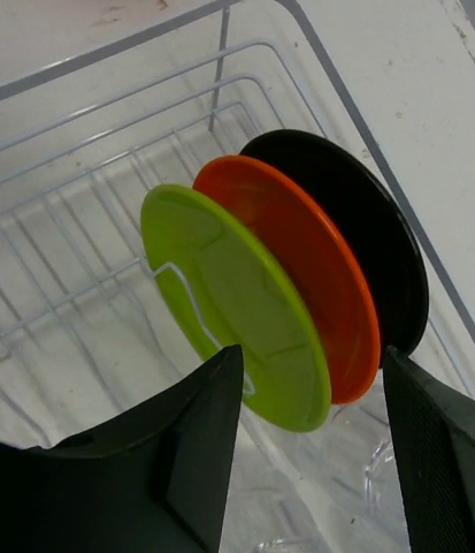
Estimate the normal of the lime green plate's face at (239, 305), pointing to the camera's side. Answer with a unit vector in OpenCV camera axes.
x=-0.75, y=0.48, z=-0.45
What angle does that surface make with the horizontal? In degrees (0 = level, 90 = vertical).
73°
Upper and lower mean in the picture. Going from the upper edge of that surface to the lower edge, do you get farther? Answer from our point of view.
yes
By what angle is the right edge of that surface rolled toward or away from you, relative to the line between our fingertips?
toward me by 42°
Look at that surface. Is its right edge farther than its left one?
no
